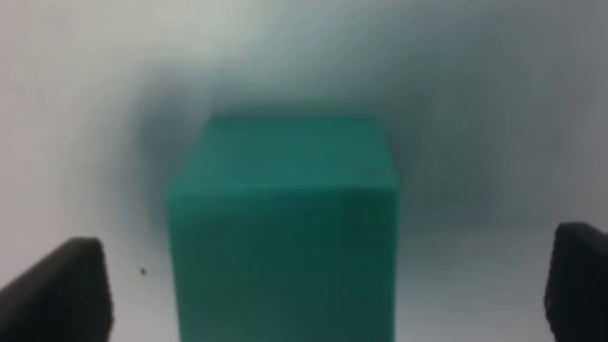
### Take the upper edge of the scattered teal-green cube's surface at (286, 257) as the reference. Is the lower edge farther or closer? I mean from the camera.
Farther

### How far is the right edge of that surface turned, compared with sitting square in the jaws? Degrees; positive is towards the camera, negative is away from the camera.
0

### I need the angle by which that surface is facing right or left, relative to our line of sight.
Right by 1°

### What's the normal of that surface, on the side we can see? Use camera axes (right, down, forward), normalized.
x=0.04, y=0.35, z=-0.93

